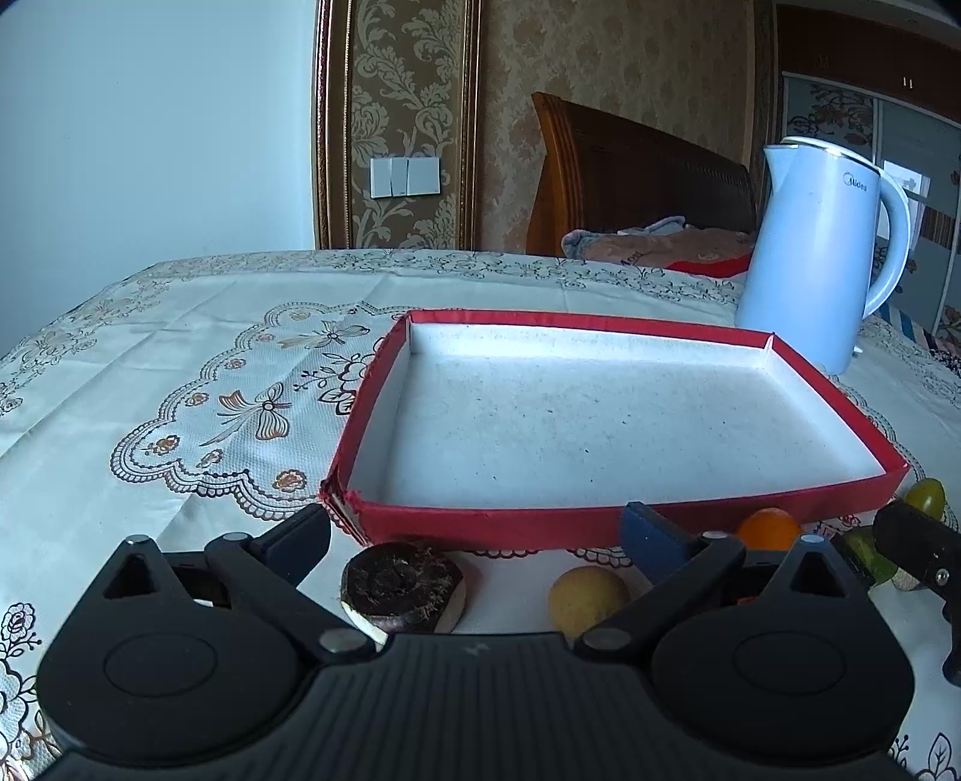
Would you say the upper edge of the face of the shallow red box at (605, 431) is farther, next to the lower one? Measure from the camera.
Yes
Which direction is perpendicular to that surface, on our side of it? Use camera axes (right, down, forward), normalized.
[0.04, -0.85, -0.53]
